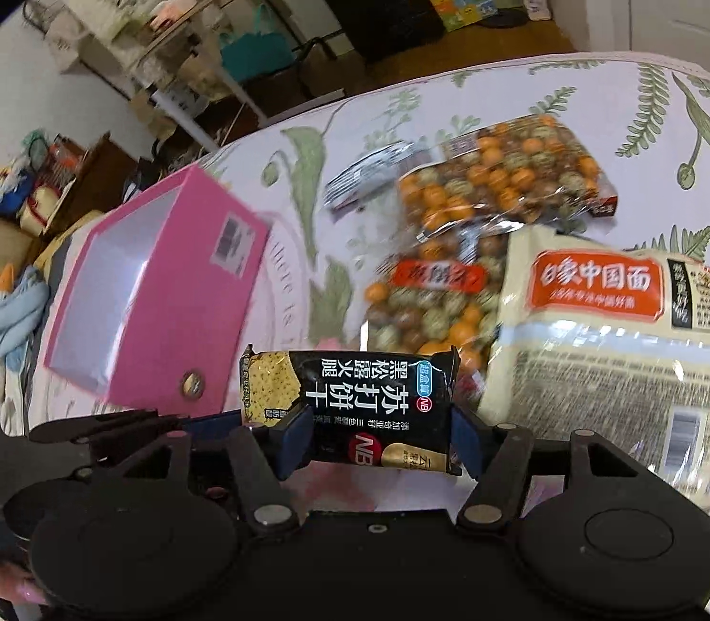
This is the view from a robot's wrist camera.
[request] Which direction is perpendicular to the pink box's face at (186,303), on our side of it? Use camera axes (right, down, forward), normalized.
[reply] x=0.87, y=0.00, z=-0.50
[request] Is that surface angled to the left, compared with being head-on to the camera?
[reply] no
